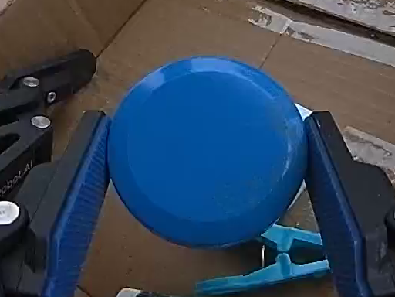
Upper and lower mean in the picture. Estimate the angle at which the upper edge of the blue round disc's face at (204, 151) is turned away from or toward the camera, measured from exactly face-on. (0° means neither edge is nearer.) Away from the camera by 11 deg.
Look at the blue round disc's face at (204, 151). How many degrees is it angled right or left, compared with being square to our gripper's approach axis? Left by 3 deg.
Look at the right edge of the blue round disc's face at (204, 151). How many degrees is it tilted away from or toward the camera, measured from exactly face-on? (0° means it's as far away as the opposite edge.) Toward the camera by 2 deg.
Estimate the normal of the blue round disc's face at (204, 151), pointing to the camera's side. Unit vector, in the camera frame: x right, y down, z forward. [-0.05, -0.20, -0.98]
